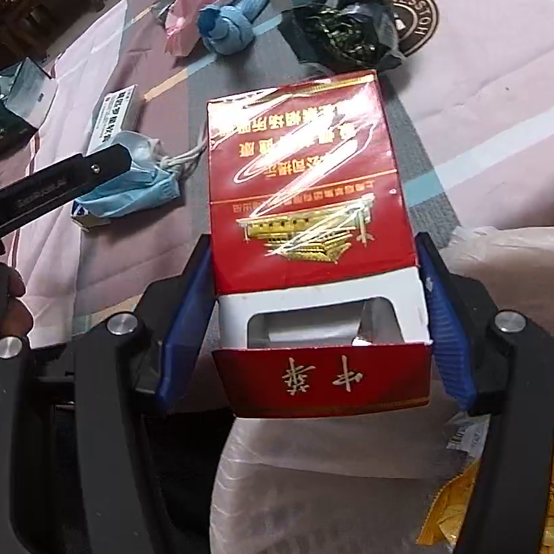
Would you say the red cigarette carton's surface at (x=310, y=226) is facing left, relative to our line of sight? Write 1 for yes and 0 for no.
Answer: 1
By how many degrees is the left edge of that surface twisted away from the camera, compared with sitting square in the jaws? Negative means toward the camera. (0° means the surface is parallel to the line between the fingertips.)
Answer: 9
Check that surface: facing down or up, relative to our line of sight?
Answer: up
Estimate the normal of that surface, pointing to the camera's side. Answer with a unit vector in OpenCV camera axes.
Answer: (-0.25, -0.11, -0.96)
